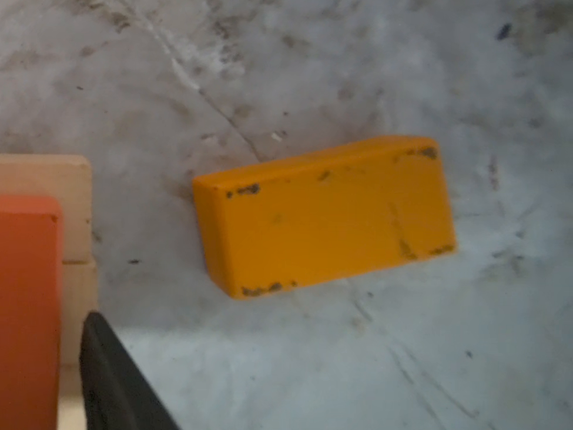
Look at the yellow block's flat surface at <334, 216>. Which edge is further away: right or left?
The right edge.
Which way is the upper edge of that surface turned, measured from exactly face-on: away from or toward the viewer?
Toward the viewer.
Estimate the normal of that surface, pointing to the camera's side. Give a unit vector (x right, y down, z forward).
(0.56, 0.23, -0.80)
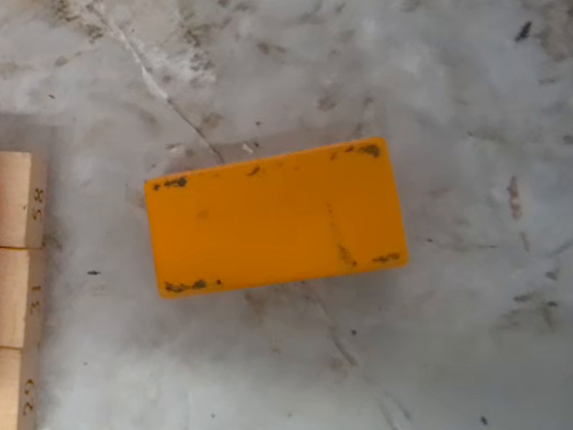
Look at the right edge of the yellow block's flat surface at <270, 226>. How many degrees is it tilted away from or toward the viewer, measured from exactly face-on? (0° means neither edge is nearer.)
1° away from the viewer.
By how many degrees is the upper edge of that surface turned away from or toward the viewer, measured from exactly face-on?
3° away from the viewer.
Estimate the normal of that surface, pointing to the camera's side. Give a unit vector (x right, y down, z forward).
(0.03, -0.08, -1.00)
